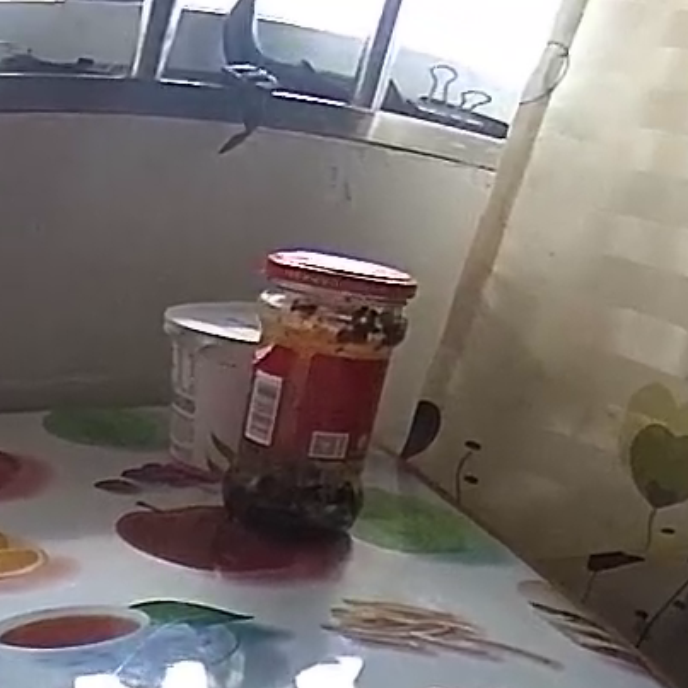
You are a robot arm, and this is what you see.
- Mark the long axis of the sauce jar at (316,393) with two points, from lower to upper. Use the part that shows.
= (288,532) and (347,256)
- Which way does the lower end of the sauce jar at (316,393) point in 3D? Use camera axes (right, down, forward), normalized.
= [-0.19, 0.97, 0.17]
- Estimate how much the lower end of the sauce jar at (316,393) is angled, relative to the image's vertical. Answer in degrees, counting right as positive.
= -12
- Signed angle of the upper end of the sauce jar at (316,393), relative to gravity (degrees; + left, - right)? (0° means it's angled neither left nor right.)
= 1
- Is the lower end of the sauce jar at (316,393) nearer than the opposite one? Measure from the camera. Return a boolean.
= false
